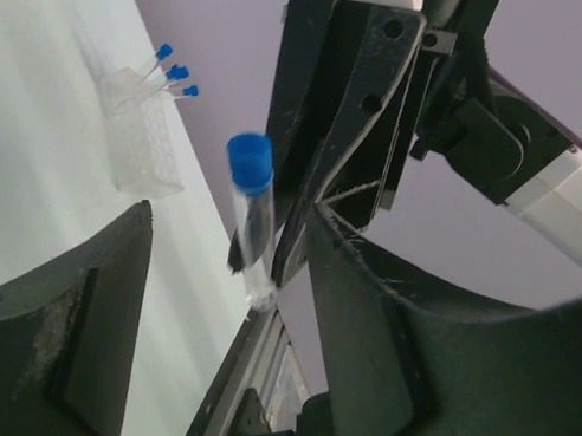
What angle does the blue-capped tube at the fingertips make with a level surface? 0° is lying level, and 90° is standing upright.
22 degrees.
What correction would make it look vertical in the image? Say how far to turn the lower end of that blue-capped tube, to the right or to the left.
Turn it left by 4 degrees.
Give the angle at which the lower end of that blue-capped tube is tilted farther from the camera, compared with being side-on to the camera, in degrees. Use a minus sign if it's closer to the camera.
51
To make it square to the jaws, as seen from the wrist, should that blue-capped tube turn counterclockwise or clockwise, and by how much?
Turn it CW by 4 degrees.
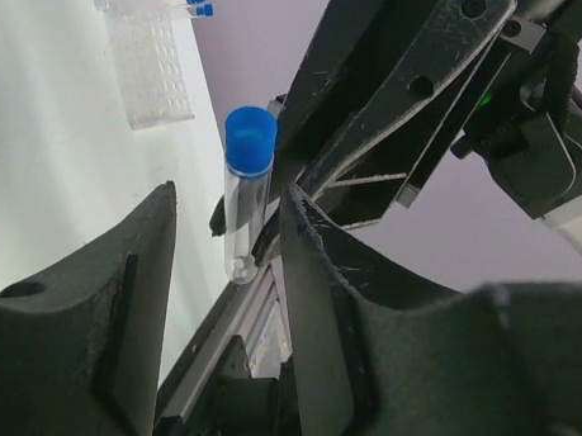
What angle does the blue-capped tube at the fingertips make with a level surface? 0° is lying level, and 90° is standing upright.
24 degrees.
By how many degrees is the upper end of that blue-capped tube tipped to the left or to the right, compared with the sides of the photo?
Right by 7 degrees.
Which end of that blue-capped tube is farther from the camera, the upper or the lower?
Lower.
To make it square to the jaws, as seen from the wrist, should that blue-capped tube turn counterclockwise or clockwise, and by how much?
Turn it CCW by 3 degrees.
